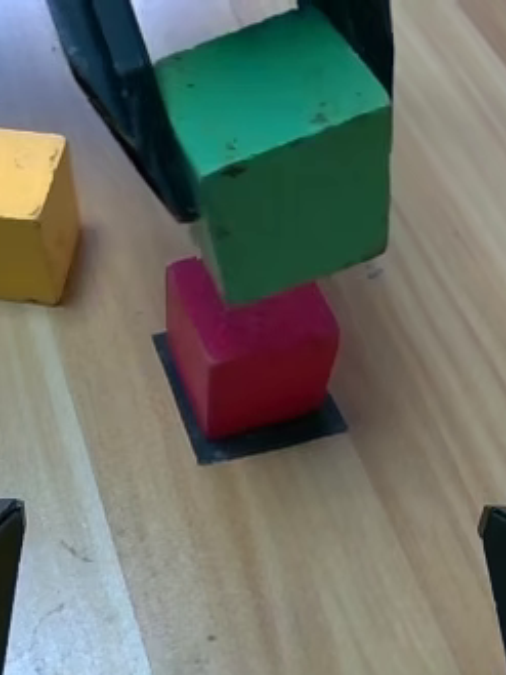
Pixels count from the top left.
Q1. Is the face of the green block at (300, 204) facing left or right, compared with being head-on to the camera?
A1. right

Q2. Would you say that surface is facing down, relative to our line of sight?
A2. yes

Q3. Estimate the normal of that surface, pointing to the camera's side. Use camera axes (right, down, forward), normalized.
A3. [0.30, 0.69, -0.65]

